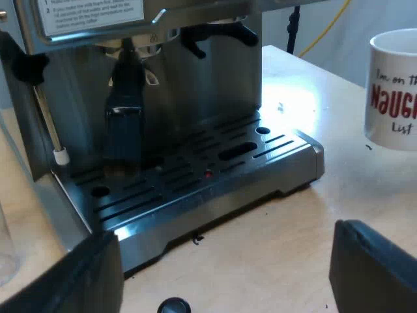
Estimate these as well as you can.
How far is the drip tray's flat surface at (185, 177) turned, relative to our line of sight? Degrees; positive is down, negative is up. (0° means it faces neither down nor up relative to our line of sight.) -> -51
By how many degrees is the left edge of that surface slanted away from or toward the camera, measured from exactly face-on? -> 0 degrees
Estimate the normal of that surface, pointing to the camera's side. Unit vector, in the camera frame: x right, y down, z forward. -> [0.04, -0.81, -0.59]
